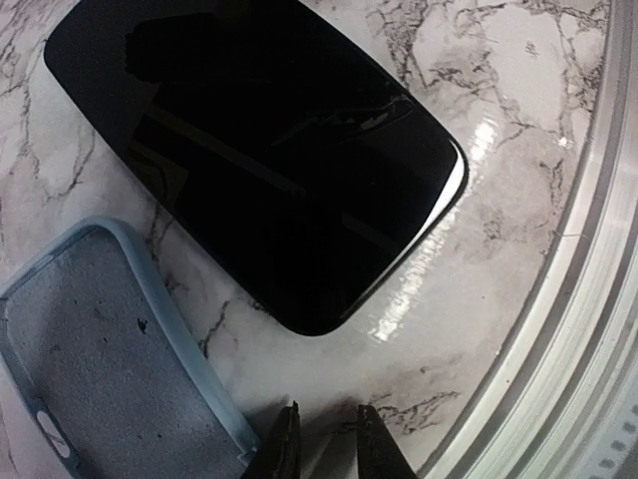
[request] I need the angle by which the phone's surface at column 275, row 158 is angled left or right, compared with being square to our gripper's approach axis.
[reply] right by 2°
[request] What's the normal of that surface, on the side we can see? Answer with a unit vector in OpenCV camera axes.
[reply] x=0.00, y=-0.01, z=-1.00
